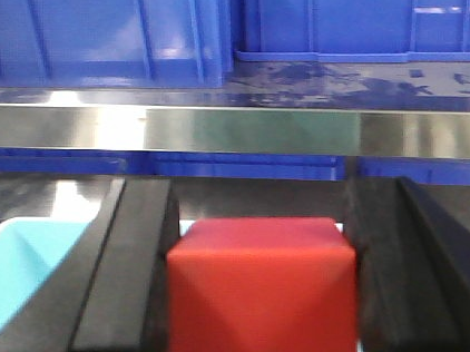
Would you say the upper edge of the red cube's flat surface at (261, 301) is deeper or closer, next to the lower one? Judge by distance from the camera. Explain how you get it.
Normal (right, down, forward): x=-0.01, y=0.31, z=-0.95
Result: Closer

